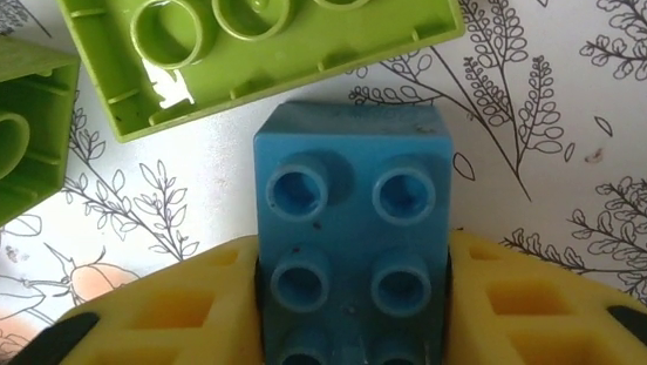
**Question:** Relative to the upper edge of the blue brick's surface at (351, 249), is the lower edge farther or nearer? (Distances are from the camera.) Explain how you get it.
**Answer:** Normal (right, down, forward): x=-0.10, y=0.38, z=-0.92
Result: Farther.

